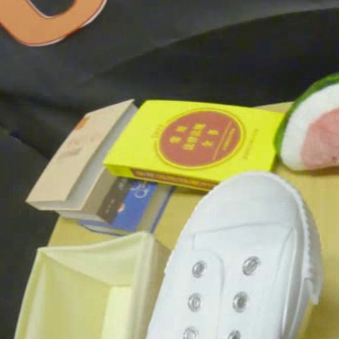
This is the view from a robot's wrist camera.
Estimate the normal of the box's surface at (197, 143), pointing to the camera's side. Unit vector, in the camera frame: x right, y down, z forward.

(-0.24, -0.56, -0.79)

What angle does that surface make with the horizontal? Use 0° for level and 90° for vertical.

20 degrees

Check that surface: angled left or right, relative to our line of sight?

Left

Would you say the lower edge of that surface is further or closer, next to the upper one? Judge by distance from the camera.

Closer

